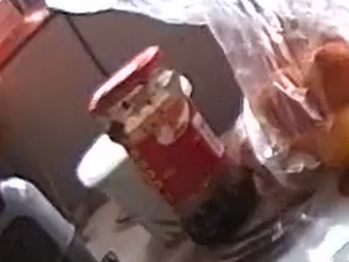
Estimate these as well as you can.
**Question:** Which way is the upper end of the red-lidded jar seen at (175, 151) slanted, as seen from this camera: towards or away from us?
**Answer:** towards

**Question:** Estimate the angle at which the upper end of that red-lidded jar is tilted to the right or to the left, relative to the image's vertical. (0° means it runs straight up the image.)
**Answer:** left by 35°

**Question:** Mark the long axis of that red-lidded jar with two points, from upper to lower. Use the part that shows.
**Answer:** (119, 68) and (235, 232)

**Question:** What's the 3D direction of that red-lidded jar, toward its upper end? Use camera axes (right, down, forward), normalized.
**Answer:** [-0.60, -0.78, -0.20]

